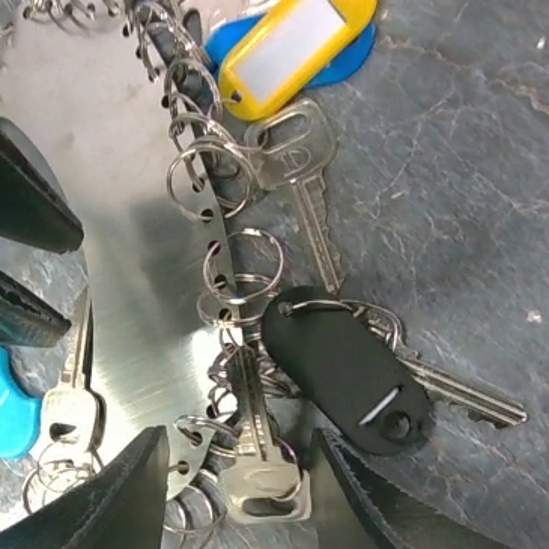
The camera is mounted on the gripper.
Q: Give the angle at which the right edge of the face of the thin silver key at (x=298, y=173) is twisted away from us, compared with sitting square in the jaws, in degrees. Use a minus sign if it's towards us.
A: -26
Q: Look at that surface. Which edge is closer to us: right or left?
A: Right.
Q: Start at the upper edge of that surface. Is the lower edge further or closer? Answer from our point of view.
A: Closer.
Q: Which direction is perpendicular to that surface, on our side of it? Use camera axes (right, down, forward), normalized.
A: x=-0.39, y=-0.14, z=-0.91
